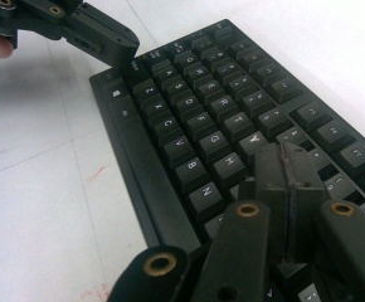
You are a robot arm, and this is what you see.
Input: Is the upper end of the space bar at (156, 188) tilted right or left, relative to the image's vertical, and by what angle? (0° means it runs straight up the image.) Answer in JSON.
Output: {"direction": "left", "degrees": 24}
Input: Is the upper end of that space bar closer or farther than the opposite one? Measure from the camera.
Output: Farther.
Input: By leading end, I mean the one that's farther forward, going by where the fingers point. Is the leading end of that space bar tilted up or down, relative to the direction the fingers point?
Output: Up.
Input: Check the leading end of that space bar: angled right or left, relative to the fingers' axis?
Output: Left.
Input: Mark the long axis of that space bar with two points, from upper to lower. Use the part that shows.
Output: (127, 122) and (186, 254)
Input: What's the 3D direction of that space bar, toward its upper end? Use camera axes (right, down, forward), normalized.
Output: x=-0.37, y=-0.67, z=0.65
